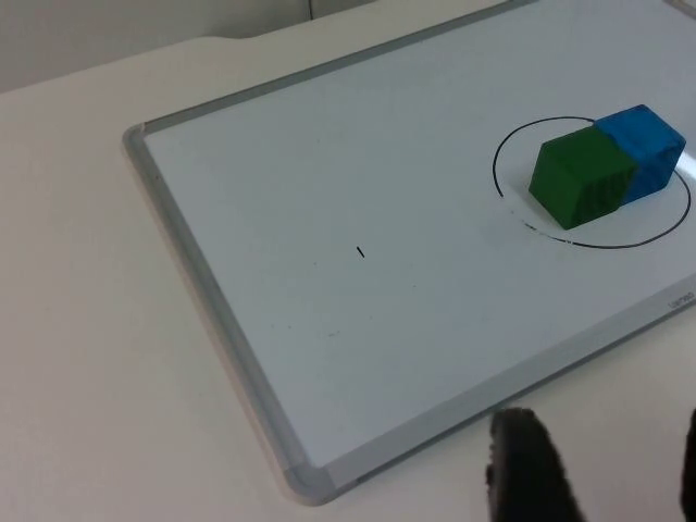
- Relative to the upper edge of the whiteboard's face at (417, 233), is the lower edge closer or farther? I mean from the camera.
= closer
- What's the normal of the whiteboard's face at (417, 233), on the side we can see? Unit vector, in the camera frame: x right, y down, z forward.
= [-0.04, -0.66, -0.75]
